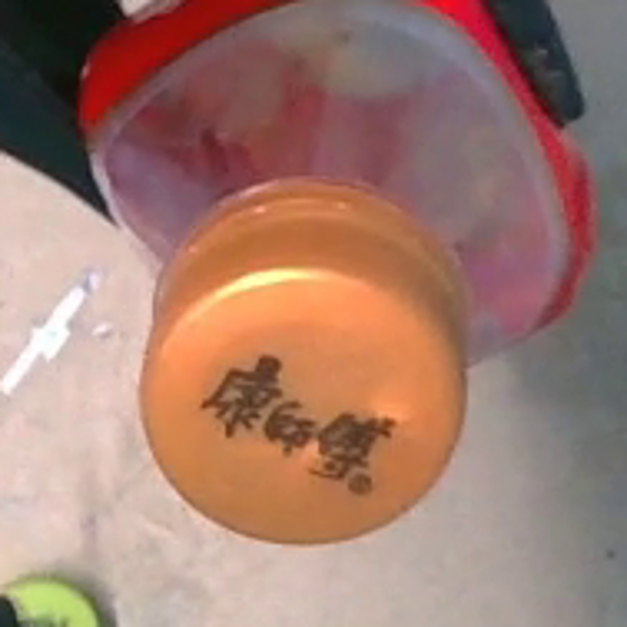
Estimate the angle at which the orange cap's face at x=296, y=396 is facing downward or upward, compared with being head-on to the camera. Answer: 28° downward
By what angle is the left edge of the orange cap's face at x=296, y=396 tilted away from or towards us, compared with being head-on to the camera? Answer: 3° away from us
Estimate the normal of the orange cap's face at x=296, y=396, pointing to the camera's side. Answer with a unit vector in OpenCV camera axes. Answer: [-0.03, 0.41, -0.91]
